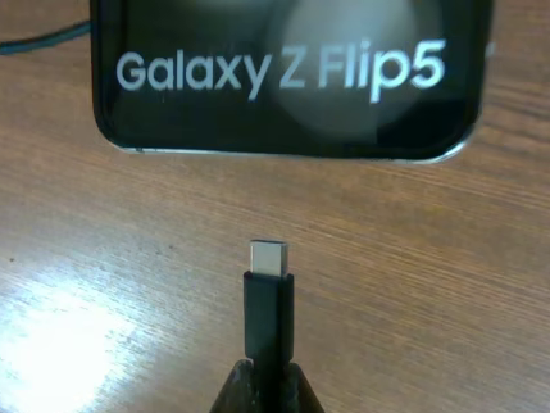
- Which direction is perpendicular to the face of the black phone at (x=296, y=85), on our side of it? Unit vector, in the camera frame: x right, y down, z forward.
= (-0.30, 0.09, -0.95)
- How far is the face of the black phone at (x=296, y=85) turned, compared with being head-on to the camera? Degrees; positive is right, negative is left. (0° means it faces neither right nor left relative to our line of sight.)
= -15
